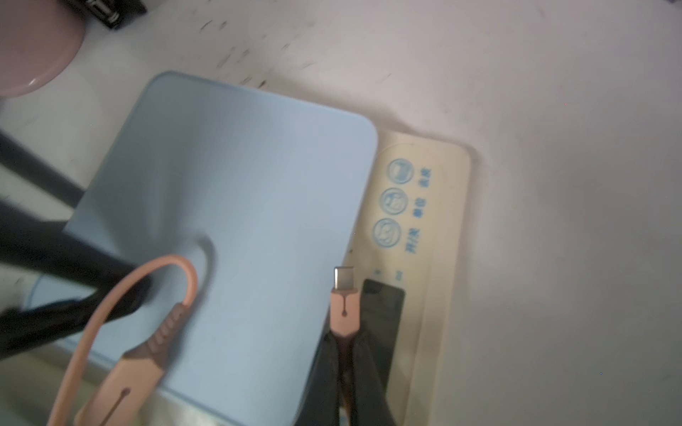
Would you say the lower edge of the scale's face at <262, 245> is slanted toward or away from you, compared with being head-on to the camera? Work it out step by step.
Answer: Normal (right, down, forward): (-0.05, -0.29, -0.95)
Result: Toward
